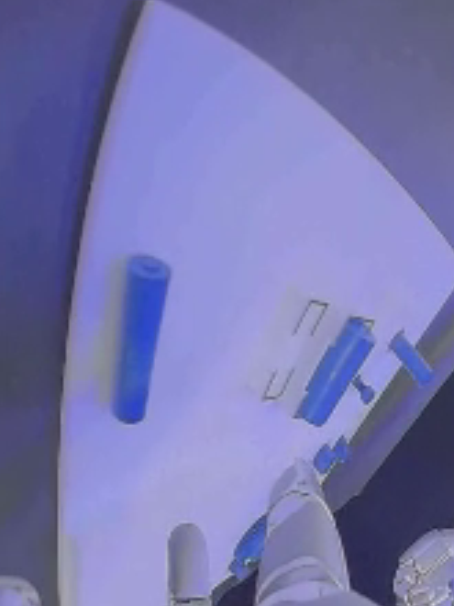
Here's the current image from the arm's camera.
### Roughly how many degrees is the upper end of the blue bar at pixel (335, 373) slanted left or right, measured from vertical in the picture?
31° right.

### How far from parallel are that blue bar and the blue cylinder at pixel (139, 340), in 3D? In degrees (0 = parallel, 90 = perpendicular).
5°.

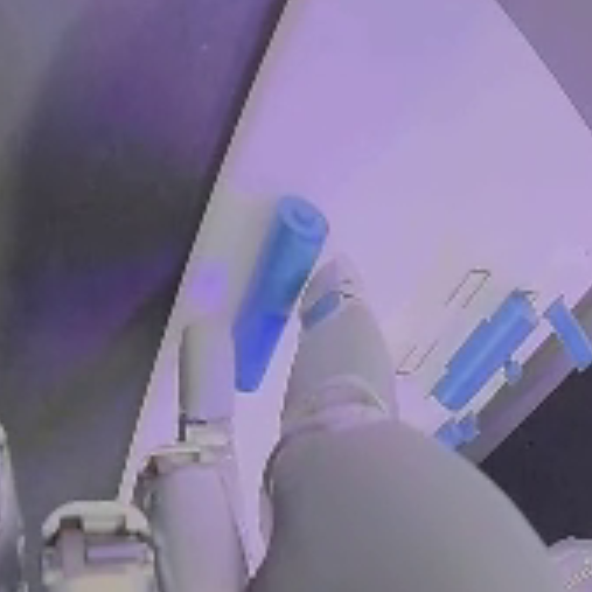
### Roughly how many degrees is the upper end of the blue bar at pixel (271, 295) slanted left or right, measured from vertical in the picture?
20° right.

